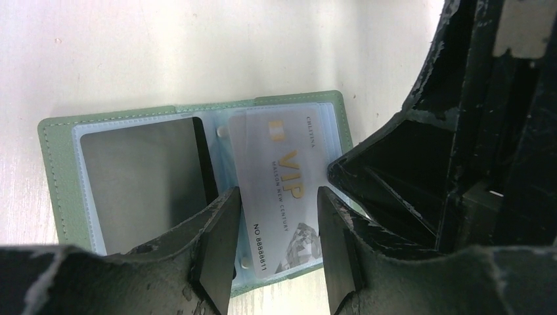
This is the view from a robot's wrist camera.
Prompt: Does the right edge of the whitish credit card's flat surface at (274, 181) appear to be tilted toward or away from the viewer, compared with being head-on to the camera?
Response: Away.

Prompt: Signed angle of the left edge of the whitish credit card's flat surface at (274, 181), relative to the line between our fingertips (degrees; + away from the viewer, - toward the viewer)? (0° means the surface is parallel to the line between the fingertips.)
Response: -19

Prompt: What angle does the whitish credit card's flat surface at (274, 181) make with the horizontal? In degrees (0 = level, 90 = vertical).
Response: 1 degree.

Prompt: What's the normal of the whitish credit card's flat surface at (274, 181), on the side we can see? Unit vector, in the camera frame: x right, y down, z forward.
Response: x=0.32, y=-0.09, z=-0.94

